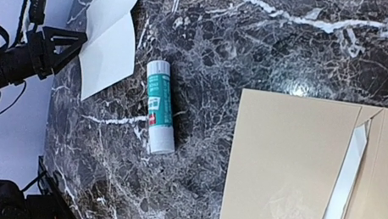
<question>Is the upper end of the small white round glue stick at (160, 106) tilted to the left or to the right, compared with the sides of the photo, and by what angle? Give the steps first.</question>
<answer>Ends: upper (158, 60); lower (163, 153)
Result: to the left by 3°</answer>
